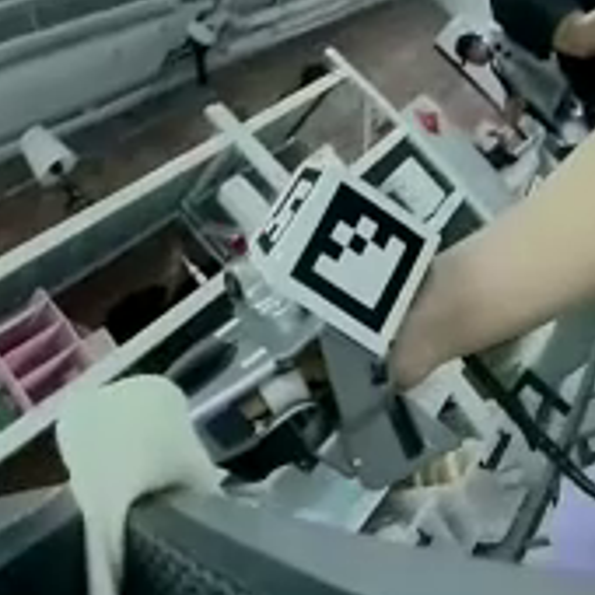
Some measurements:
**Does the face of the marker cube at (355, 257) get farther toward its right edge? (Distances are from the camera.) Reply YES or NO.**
YES

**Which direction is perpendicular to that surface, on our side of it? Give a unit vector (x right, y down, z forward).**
[0.36, -0.04, -0.93]

